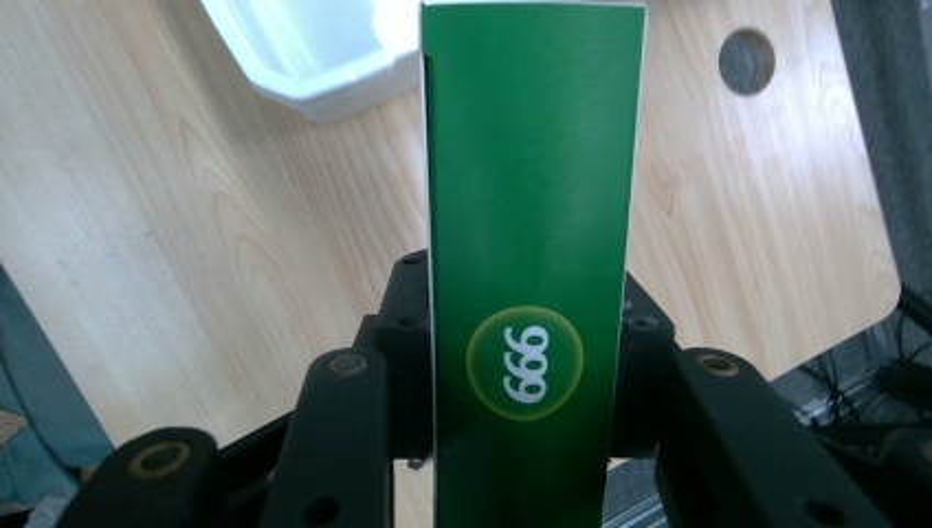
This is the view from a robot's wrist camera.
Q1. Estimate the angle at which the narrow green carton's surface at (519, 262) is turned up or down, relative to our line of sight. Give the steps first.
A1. Normal (right, down, forward): x=0.01, y=0.24, z=-0.97
Result: 14 degrees down.

